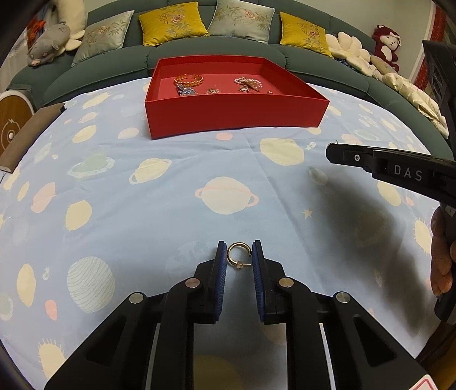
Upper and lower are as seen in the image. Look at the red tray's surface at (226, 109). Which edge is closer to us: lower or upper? Upper.
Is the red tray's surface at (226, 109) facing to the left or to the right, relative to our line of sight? Right.
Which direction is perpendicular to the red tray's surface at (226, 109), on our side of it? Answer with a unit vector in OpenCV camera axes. (0.26, 0.80, -0.54)
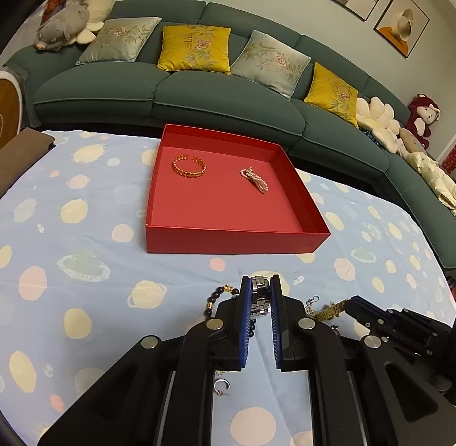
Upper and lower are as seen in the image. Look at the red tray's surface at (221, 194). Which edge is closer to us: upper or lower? Lower.
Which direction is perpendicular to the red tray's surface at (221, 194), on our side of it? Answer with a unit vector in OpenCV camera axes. (0.27, -0.63, -0.73)
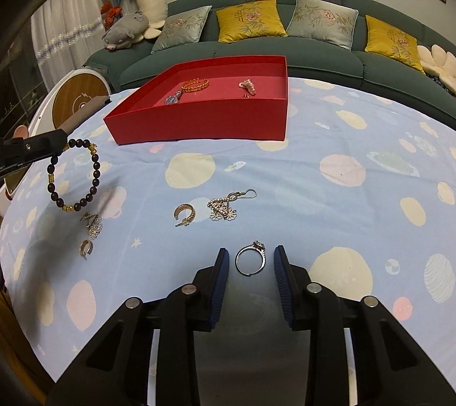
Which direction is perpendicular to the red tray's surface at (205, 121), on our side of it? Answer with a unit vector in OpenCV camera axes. (-0.21, 0.83, -0.52)
